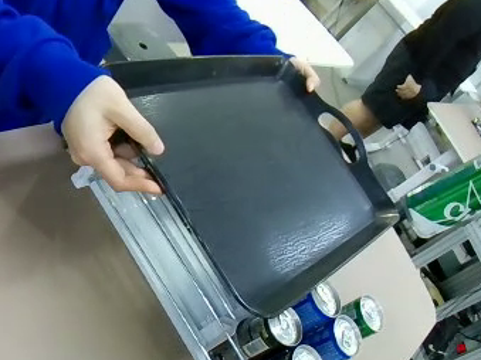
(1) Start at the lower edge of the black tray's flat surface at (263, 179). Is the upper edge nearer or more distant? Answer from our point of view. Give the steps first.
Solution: Normal (right, down, forward): x=0.59, y=-0.55, z=-0.60
Result: More distant
